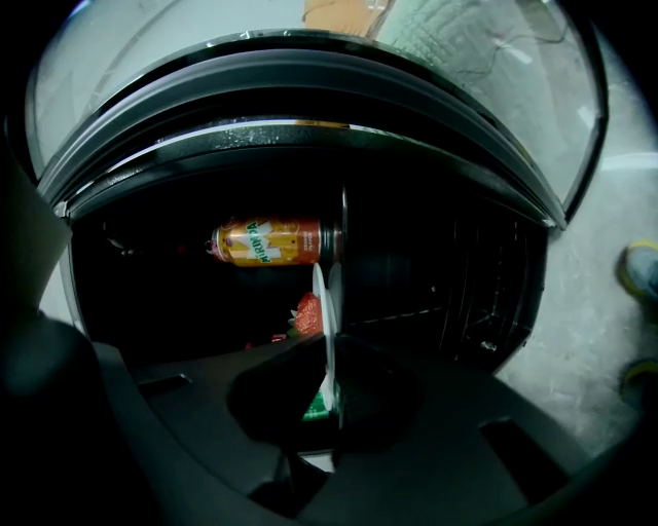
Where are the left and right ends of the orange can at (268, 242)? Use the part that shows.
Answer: (209, 245) and (322, 241)
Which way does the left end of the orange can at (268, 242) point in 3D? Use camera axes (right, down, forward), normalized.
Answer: (-0.99, 0.03, -0.14)
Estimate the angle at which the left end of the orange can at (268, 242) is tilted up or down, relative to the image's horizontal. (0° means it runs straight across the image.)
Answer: 2° down.
